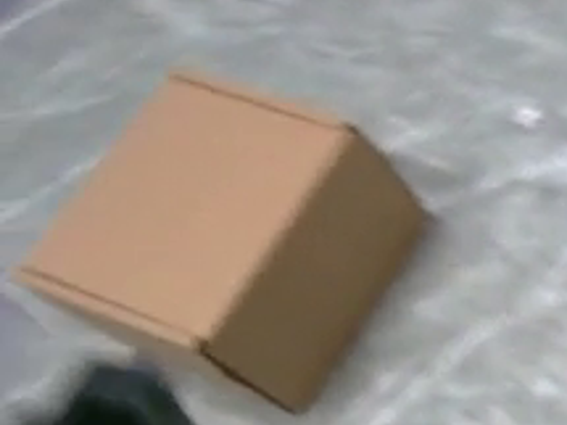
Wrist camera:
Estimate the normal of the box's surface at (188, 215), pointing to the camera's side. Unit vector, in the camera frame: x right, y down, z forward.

(-0.53, -0.54, -0.65)

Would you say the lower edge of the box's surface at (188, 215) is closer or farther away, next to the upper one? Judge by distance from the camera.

closer

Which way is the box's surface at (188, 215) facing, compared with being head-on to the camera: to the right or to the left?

left

